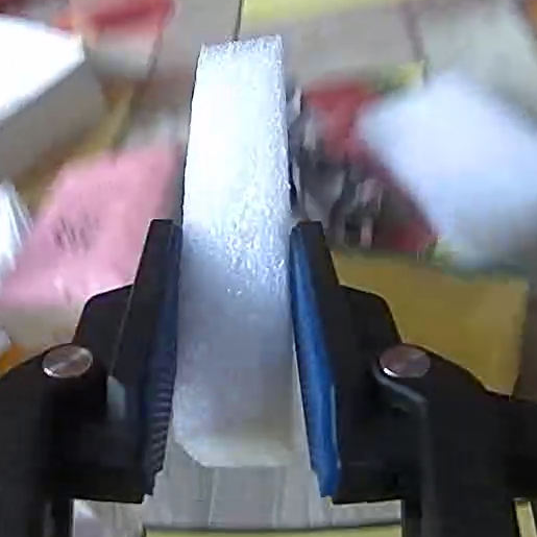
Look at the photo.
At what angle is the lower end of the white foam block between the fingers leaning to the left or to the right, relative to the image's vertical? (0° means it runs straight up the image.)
left by 1 degree
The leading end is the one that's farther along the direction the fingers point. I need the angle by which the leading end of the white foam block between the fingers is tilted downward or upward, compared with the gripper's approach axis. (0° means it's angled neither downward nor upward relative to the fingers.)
up by 34 degrees
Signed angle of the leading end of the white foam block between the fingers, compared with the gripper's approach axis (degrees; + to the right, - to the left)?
1
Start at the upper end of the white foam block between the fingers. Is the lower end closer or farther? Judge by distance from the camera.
closer
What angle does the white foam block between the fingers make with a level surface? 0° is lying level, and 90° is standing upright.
18 degrees
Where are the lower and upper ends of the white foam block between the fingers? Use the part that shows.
(233, 467) and (238, 36)
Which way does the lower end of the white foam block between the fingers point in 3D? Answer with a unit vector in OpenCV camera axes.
x=0.02, y=0.92, z=-0.40
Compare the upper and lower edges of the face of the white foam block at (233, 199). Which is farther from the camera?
upper
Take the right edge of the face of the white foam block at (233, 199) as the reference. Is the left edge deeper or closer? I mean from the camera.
deeper
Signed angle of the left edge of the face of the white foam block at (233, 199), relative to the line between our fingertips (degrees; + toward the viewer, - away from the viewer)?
-9
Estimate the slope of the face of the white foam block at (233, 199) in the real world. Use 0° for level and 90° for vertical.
18 degrees
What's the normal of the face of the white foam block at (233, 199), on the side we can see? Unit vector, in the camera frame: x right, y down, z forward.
x=-0.11, y=-0.43, z=-0.90
